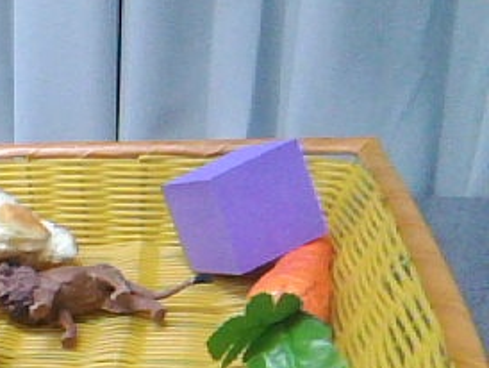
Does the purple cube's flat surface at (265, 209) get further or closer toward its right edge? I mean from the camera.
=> Further
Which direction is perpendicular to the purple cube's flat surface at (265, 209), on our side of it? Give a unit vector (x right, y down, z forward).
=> x=0.53, y=-0.06, z=-0.85
